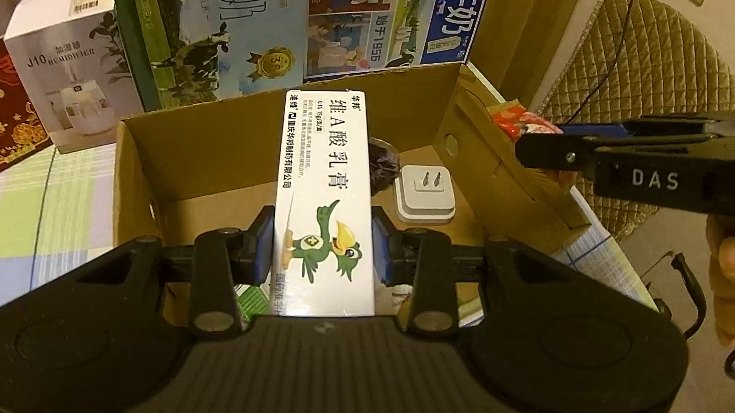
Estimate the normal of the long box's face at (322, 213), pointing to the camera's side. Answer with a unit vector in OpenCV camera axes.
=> [0.12, -0.42, -0.90]
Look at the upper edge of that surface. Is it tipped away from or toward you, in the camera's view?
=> away from me
